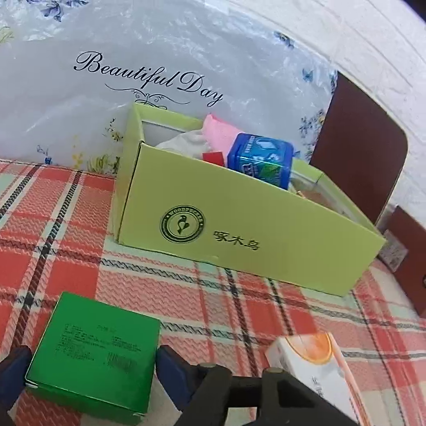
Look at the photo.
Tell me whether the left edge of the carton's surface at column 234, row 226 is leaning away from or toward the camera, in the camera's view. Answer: toward
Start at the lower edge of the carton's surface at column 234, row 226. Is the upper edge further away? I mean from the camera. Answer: no
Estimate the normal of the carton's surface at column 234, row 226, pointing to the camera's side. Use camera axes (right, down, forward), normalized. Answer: (0.21, 0.54, -0.81)
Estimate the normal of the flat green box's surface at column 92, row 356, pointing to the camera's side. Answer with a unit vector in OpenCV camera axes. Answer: (0.38, -0.80, -0.47)
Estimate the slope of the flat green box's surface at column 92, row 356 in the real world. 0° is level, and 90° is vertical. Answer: 4 deg
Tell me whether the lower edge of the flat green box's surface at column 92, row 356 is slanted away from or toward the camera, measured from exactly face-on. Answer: toward
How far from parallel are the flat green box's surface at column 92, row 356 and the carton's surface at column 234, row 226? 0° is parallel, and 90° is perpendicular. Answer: 88 deg
